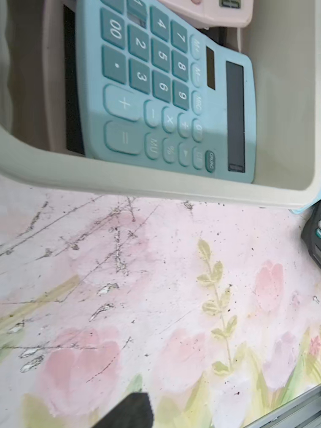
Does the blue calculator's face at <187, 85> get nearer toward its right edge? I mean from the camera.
Nope.
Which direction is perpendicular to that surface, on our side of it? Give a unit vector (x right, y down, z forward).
(0.42, -0.07, -0.91)
